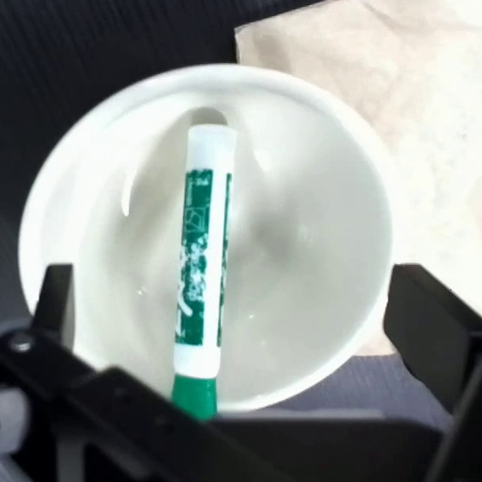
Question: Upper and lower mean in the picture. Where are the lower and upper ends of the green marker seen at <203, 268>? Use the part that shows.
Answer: <194, 418> and <211, 124>

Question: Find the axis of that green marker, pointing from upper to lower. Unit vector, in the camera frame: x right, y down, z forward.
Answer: [-0.06, 1.00, 0.06]

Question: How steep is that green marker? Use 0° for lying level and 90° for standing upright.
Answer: 22°

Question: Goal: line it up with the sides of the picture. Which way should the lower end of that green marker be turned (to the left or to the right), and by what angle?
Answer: turn it right by 3°

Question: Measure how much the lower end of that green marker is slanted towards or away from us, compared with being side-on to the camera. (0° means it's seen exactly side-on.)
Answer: away by 7°

